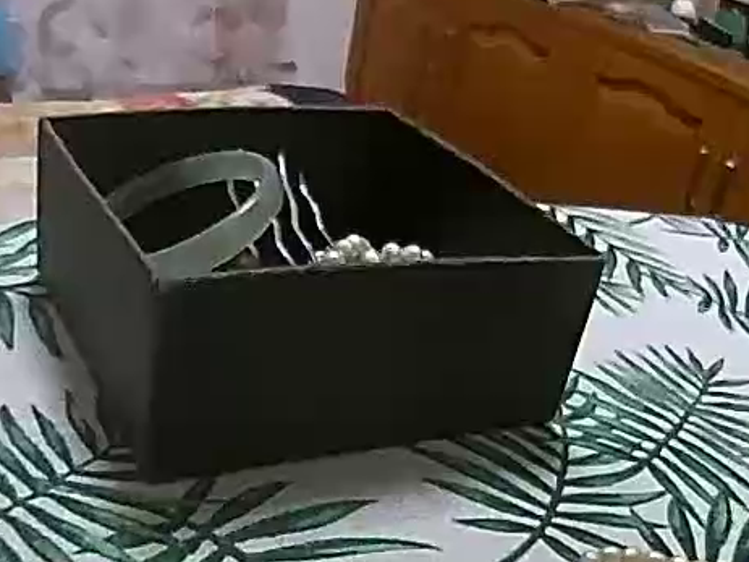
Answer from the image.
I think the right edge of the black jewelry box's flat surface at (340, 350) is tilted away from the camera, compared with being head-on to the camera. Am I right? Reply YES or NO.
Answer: YES
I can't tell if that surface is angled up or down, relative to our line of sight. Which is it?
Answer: down
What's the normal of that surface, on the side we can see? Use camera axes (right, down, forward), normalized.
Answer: x=0.45, y=0.47, z=-0.76
